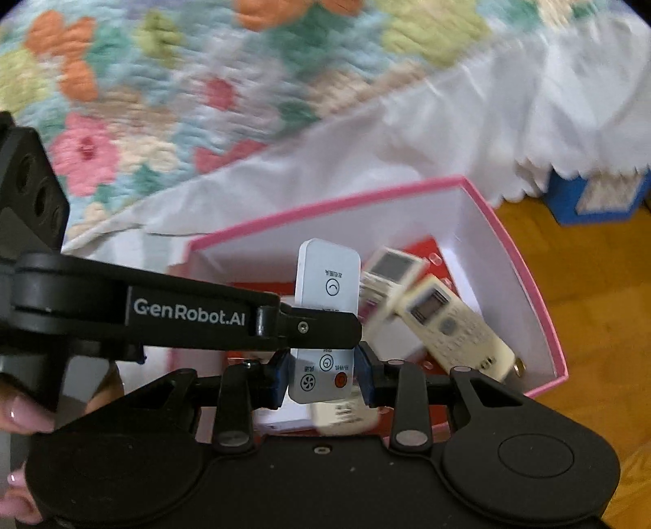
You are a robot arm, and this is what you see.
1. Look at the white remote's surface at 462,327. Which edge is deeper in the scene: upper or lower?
the upper edge
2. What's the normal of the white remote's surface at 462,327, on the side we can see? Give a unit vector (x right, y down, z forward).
(-0.36, -0.60, -0.71)
